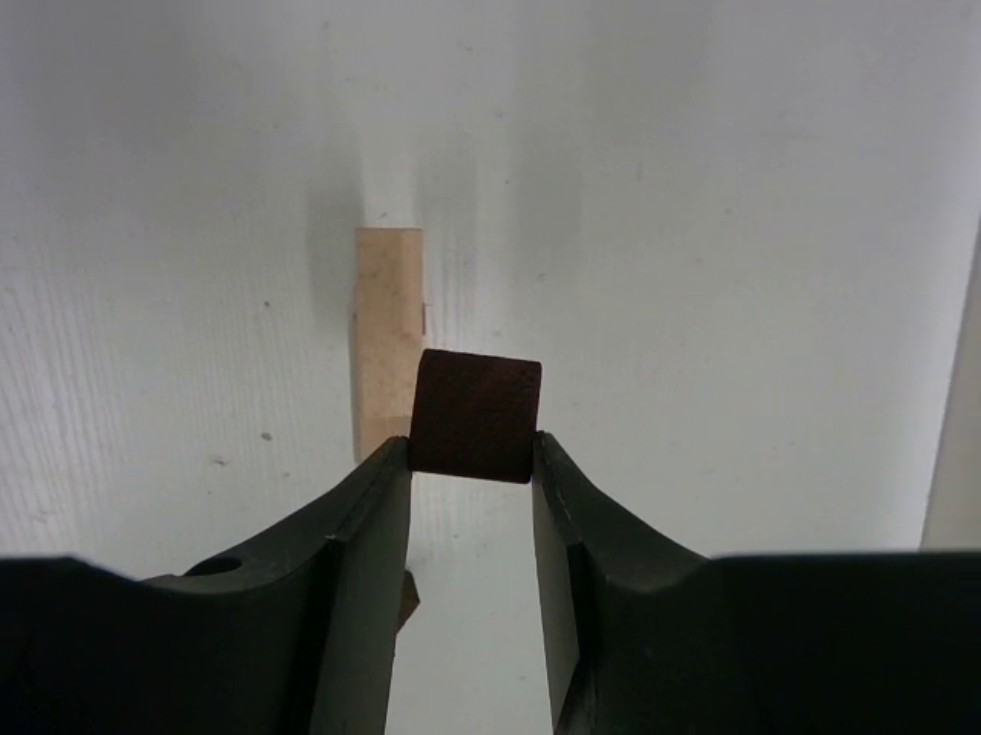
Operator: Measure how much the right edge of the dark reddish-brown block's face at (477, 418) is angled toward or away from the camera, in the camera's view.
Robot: 1° away from the camera
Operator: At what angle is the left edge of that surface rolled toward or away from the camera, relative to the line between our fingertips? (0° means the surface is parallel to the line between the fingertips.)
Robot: 3° toward the camera
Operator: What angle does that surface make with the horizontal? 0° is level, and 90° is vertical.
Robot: 25°
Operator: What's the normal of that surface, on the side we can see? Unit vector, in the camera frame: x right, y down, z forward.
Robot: x=0.04, y=-0.10, z=-0.99
